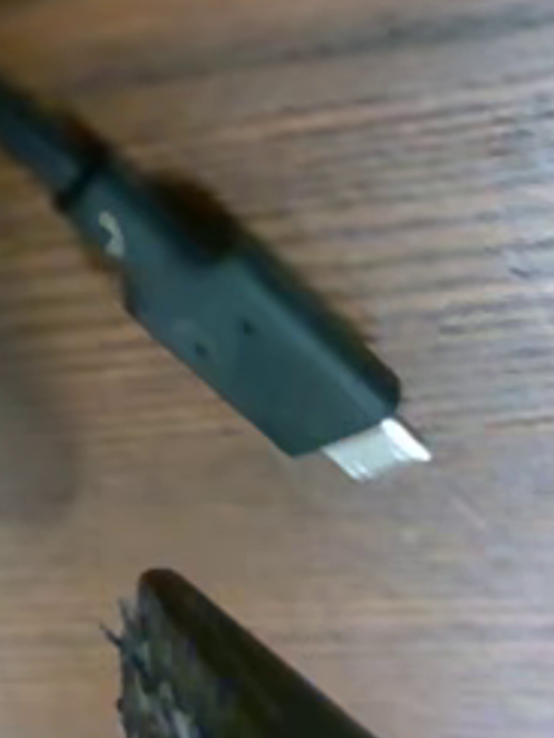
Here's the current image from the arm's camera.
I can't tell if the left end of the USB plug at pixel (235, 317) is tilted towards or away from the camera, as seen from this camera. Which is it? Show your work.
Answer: Ends: left (79, 177); right (409, 474)
Axis, right to left (right, down, forward): [-0.65, -0.61, -0.46]
Result: Towards.
